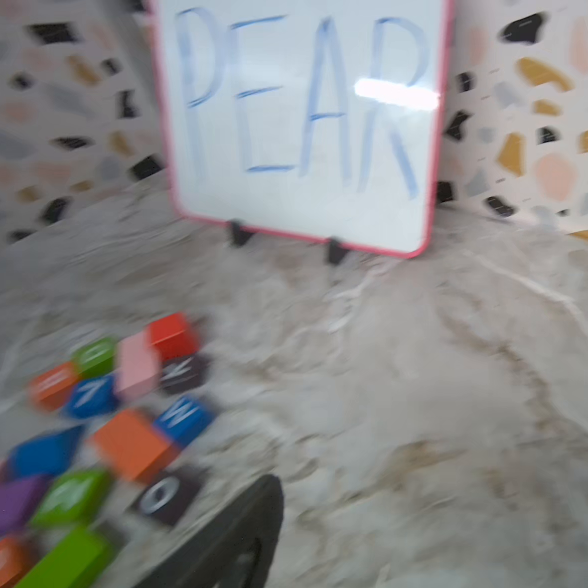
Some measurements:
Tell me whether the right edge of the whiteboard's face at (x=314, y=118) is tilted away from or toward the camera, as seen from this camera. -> toward
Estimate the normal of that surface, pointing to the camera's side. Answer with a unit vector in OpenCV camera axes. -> x=-0.57, y=0.25, z=-0.78
